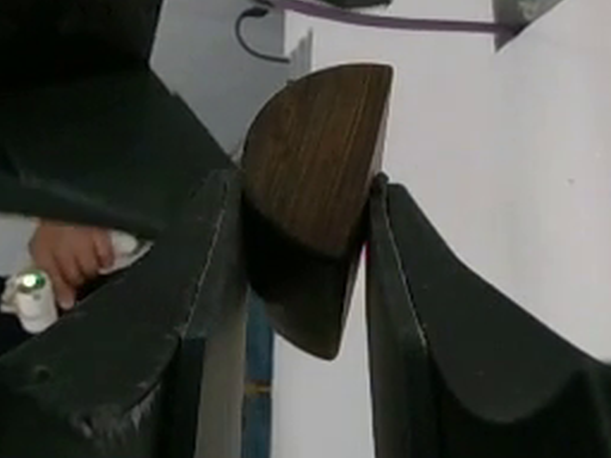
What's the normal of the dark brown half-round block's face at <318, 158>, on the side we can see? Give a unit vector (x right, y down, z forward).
[-0.14, -0.54, -0.83]

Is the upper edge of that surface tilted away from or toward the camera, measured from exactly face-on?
Away

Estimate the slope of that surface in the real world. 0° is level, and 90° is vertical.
63°

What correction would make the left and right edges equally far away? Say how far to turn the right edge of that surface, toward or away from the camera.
Turn it away from the camera by 10°

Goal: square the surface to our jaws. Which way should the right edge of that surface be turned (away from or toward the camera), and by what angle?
Turn it away from the camera by 8°

